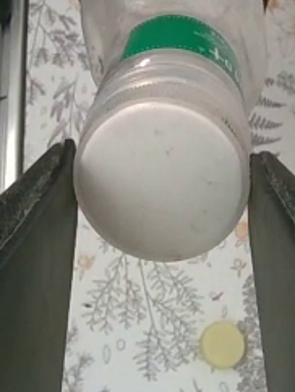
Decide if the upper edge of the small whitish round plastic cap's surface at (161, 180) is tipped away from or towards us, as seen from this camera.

towards

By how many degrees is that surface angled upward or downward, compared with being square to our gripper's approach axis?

up by 39°

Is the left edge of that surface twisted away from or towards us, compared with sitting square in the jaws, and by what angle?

away by 2°

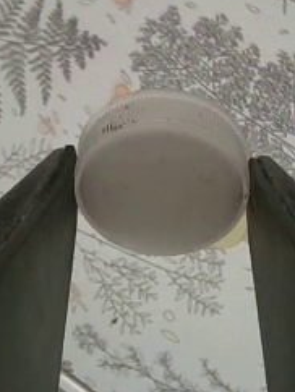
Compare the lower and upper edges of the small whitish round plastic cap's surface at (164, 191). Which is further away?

lower

